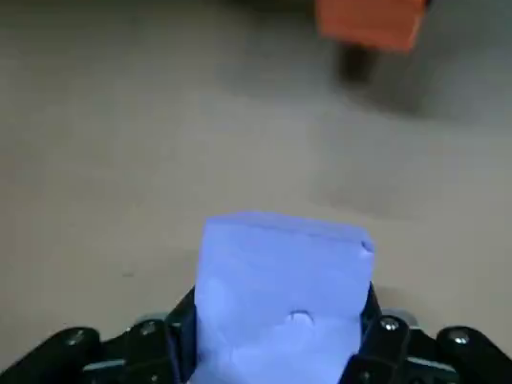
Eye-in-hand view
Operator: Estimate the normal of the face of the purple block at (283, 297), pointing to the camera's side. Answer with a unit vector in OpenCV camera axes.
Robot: x=-0.23, y=-0.03, z=-0.97
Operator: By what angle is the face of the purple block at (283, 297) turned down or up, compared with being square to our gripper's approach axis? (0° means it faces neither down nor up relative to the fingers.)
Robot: 14° up
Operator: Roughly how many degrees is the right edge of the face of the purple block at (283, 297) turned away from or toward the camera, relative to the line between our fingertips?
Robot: 5° toward
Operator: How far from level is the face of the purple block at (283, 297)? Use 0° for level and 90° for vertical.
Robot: 4°
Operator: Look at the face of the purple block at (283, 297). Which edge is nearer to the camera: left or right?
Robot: Right
